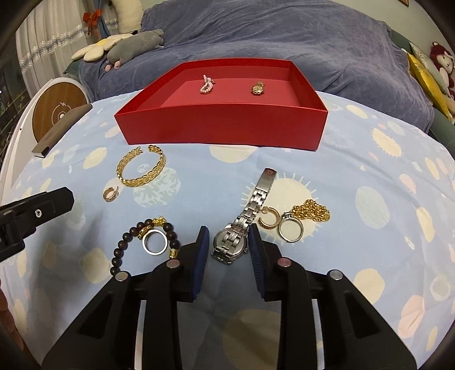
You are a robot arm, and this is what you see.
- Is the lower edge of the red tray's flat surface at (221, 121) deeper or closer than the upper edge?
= deeper
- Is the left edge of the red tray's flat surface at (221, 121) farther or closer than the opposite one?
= farther
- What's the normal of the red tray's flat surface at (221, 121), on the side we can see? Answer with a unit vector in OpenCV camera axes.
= (-0.15, 0.79, -0.59)
